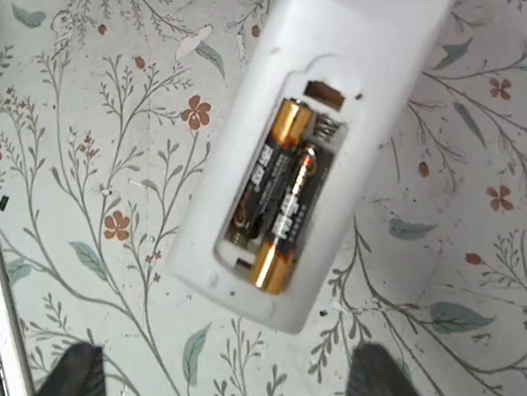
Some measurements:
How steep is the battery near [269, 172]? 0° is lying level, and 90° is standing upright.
30 degrees.

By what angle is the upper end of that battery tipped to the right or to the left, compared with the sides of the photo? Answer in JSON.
{"direction": "right", "degrees": 24}

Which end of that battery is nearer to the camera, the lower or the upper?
Upper.

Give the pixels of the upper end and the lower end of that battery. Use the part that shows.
[300, 103] and [237, 243]

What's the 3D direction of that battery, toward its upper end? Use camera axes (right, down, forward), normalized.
x=0.42, y=-0.84, z=-0.34

